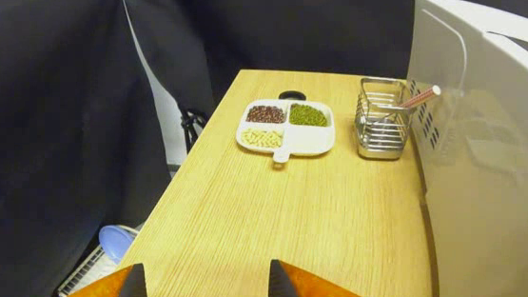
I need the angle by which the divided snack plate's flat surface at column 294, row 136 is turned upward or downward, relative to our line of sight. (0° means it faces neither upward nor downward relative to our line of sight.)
53 degrees upward.
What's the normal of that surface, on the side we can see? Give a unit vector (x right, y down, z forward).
[-0.02, -0.77, -0.64]
